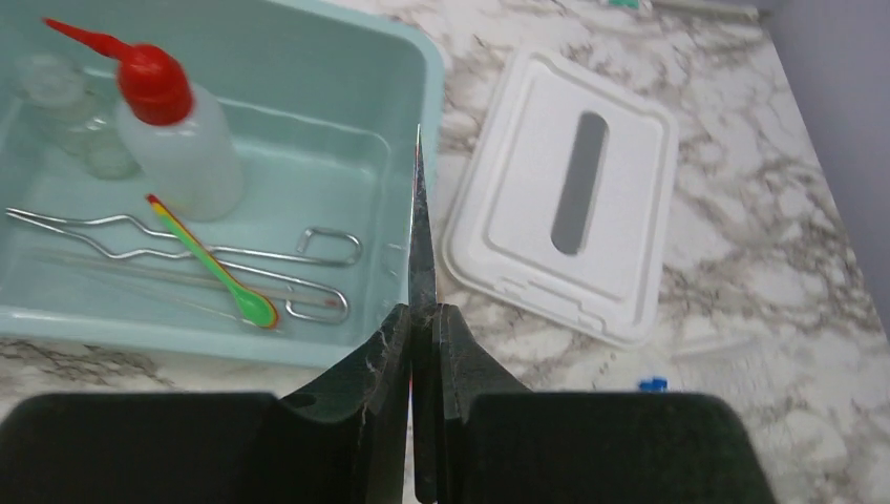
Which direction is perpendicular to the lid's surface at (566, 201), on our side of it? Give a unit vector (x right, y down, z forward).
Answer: [0.26, -0.32, -0.91]
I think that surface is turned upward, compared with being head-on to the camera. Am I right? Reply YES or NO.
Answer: YES
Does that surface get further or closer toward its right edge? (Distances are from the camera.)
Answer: further
